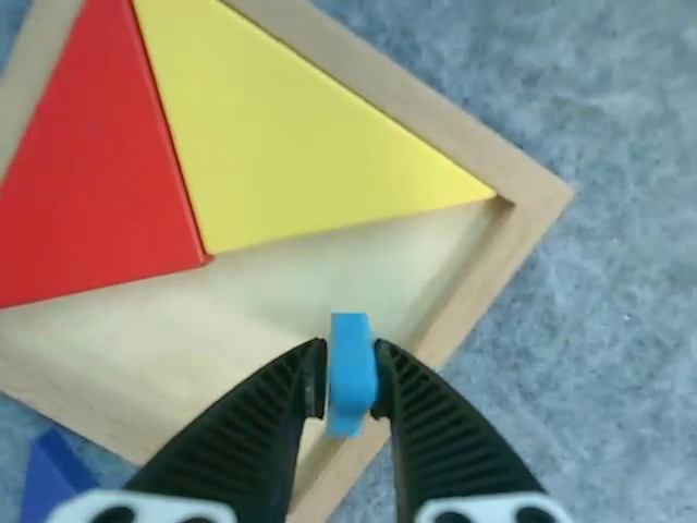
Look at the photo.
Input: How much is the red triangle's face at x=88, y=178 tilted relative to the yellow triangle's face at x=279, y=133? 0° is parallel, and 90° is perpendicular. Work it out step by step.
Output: Normal (right, down, forward): x=-0.05, y=0.23, z=-0.97
Other normal: x=-0.03, y=0.22, z=-0.97
Result: 1°
